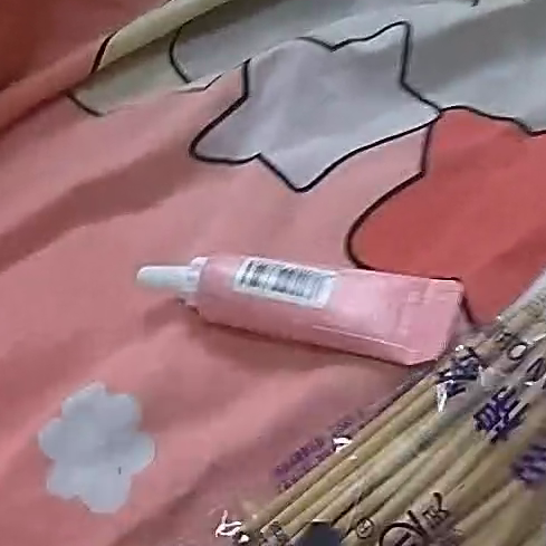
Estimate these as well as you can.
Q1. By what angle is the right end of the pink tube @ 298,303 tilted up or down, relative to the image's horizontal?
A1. Down by 10 degrees.

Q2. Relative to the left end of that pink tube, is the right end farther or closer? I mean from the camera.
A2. Closer.

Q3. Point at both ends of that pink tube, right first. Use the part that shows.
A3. 461,333 and 136,275

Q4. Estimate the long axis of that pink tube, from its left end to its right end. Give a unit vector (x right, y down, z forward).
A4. [0.94, 0.16, -0.29]

